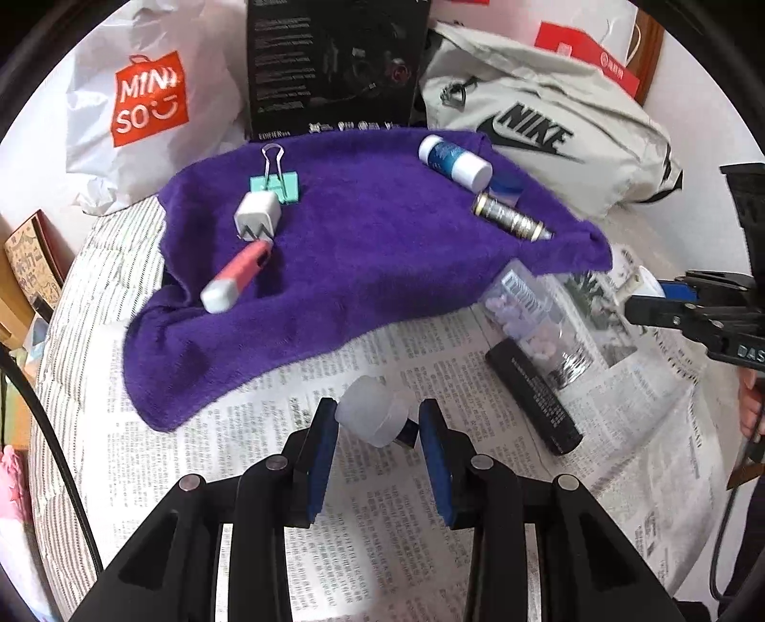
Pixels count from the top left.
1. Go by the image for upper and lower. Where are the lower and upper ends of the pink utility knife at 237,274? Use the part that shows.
207,311 and 269,240
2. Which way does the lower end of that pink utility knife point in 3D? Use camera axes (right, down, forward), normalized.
x=0.02, y=0.54, z=-0.84
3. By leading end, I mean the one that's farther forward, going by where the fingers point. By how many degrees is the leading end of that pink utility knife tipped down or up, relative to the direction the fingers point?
21° up.
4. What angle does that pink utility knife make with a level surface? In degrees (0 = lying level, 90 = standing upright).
20°.
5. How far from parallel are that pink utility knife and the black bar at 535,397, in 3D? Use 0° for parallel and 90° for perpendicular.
35°.
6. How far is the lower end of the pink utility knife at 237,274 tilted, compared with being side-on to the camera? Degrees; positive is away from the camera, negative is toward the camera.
-56
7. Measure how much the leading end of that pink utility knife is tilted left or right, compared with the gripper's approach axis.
0°.
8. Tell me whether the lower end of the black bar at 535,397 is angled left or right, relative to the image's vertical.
Right.
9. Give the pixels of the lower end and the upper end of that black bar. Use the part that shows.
569,453 and 498,342
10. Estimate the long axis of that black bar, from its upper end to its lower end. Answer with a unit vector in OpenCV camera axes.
x=0.46, y=0.74, z=-0.49
